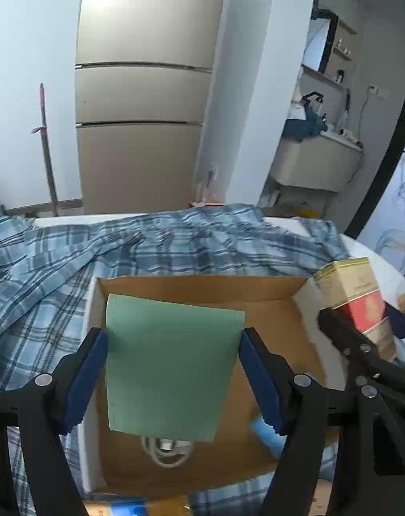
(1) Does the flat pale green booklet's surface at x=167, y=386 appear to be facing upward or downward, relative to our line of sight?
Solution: down
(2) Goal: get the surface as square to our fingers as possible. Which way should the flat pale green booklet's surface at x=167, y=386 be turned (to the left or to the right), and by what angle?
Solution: turn it 3 degrees right
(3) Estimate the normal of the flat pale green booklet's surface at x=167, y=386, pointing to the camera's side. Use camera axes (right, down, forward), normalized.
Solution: (0.09, 0.10, -0.99)
